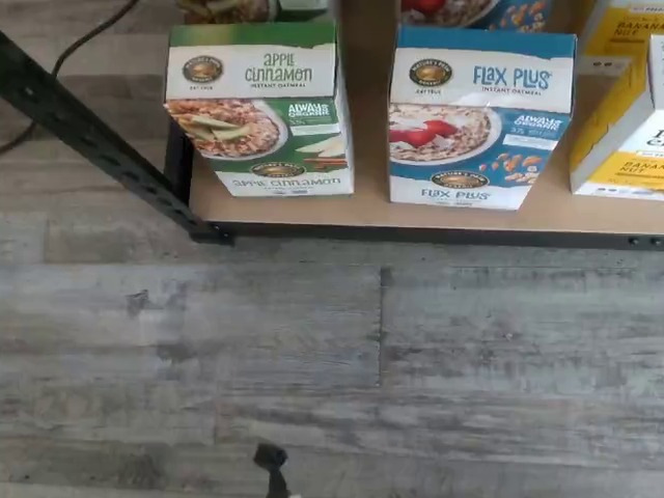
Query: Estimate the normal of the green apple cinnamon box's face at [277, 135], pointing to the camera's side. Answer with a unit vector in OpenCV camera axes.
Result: x=-0.01, y=0.96, z=-0.27
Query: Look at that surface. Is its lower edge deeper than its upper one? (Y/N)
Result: Y
